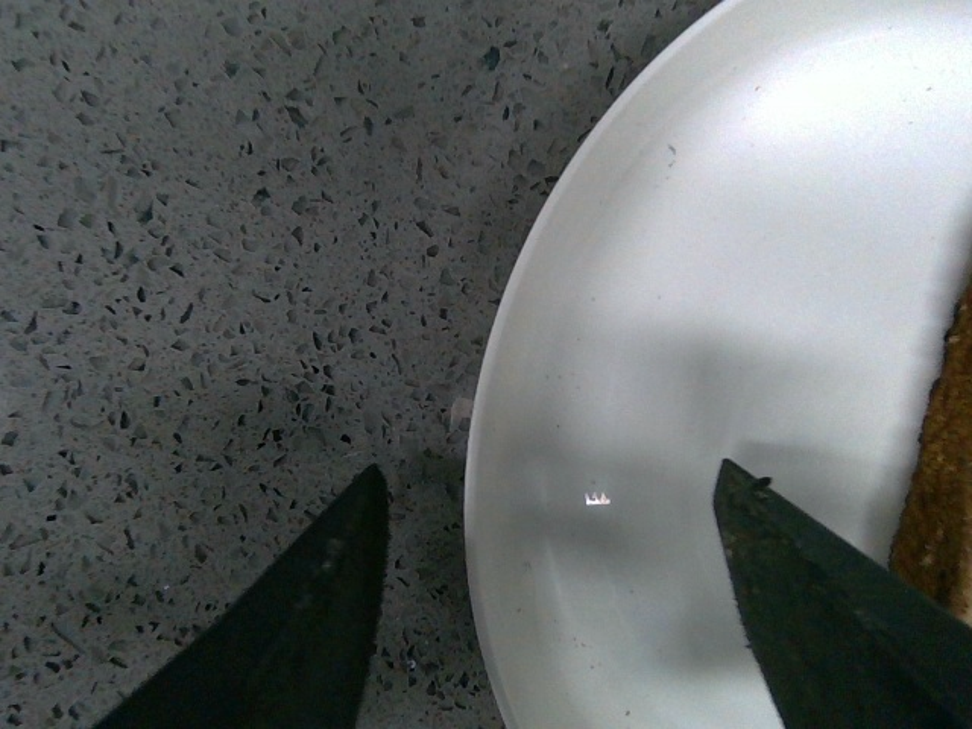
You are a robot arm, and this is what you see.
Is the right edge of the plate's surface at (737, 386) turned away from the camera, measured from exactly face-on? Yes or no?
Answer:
yes
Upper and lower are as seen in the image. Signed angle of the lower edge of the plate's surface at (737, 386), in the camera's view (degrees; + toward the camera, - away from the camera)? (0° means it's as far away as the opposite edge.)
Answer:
-4
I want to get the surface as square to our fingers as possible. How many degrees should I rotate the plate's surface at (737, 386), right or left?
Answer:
turn it left by 6°
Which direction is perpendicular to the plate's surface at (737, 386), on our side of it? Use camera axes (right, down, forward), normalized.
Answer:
[0.11, 0.03, -0.99]
